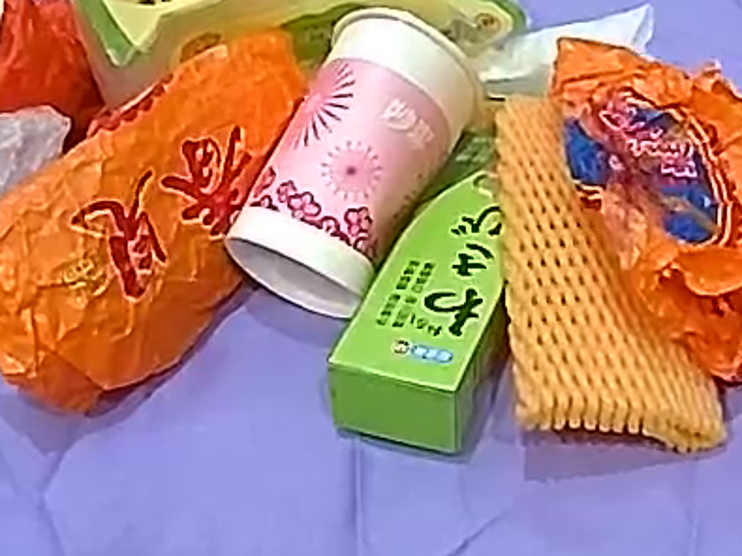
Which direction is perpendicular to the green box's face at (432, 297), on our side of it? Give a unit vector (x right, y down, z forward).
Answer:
[-0.11, -0.76, -0.64]
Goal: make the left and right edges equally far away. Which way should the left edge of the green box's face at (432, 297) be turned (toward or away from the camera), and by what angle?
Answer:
turn it toward the camera by 7°
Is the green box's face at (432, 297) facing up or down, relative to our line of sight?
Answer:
up
